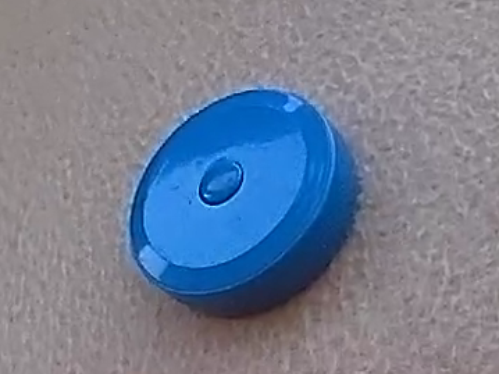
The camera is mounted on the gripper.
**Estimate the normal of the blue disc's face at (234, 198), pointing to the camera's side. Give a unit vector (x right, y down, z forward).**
[-0.52, -0.47, -0.72]

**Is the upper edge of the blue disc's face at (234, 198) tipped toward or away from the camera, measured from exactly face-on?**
away

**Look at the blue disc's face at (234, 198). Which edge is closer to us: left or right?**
right

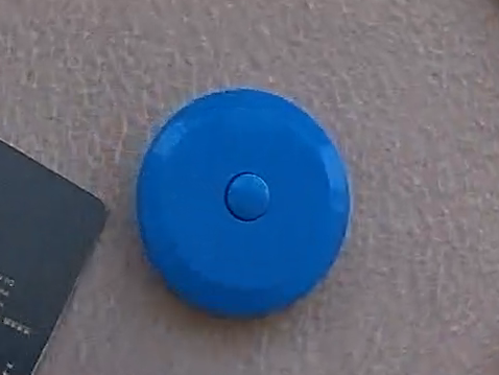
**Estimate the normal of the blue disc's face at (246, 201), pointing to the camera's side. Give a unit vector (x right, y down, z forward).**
[0.13, -0.21, -0.97]

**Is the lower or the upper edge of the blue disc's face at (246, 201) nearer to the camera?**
lower

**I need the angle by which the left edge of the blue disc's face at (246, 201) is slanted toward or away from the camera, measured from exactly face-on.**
8° toward

